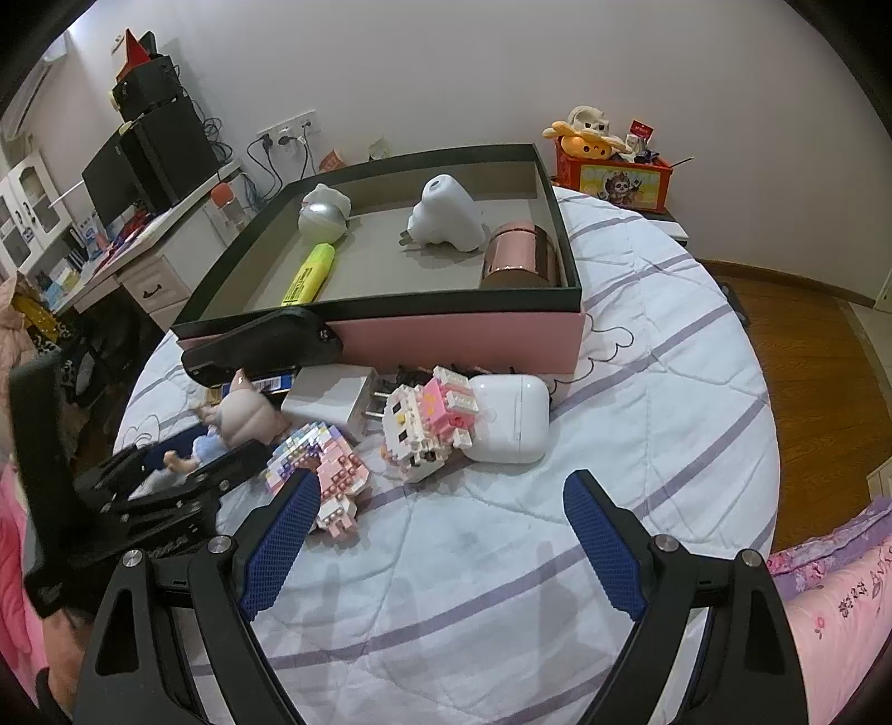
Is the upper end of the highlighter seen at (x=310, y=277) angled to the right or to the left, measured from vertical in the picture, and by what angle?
33° right
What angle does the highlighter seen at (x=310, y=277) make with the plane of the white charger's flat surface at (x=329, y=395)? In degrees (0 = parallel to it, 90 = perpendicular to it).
2°
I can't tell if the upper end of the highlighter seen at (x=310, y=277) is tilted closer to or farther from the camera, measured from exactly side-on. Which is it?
farther
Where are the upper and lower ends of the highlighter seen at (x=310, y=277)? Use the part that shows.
(x=331, y=245) and (x=289, y=310)
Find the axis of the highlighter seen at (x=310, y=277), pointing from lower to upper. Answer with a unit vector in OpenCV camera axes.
x=0.22, y=-0.82, z=0.53
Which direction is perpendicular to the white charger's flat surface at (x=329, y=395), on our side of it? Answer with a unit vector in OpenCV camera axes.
x=-0.18, y=-0.60, z=-0.78
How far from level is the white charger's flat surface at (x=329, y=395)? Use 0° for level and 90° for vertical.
1°
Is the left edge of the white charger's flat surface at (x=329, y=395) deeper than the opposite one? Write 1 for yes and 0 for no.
1
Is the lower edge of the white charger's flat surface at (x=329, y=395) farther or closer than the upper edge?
closer
